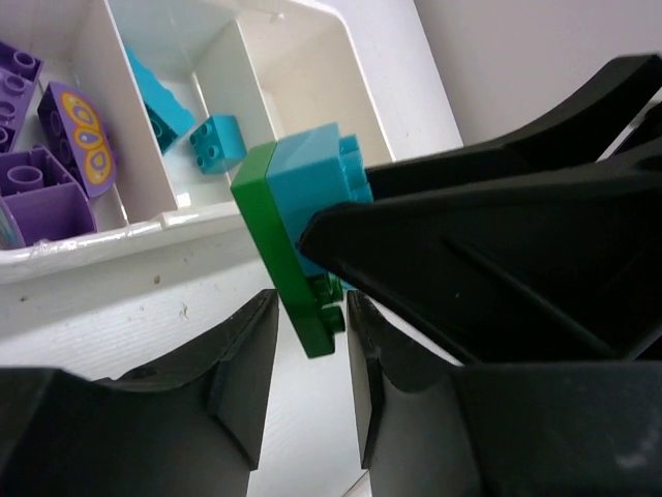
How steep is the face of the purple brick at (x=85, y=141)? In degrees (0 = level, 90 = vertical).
0 degrees
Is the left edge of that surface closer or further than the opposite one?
closer
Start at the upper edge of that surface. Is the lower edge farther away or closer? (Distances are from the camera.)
closer
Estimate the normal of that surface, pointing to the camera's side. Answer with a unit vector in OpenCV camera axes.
[0.69, -0.25, -0.68]
